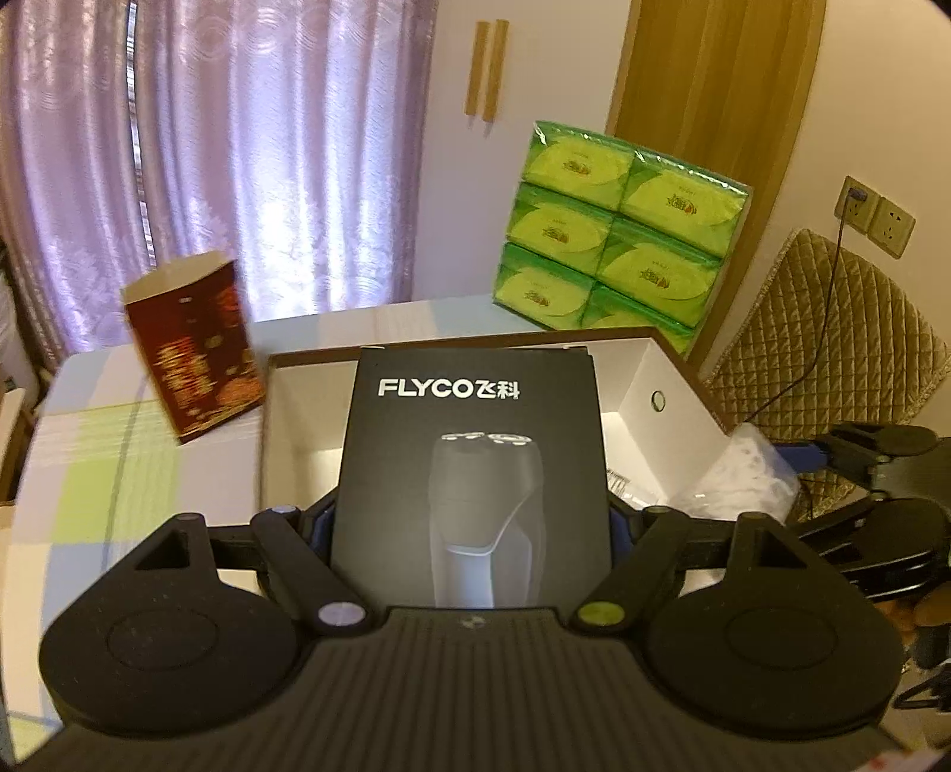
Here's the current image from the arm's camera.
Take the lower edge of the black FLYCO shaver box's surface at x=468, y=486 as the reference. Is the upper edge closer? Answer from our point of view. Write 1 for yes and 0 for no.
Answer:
0
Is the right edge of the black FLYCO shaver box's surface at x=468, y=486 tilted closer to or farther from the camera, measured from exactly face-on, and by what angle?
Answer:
farther from the camera by 2°
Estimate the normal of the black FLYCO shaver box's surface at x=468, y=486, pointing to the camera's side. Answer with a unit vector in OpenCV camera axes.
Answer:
x=0.04, y=-0.55, z=-0.84
